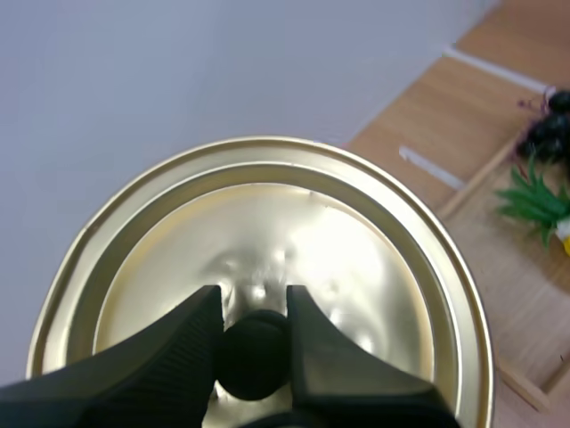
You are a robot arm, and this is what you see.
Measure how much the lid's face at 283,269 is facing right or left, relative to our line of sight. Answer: 5° left
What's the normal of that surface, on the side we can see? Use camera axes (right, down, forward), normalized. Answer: x=-0.08, y=-0.25, z=-0.97
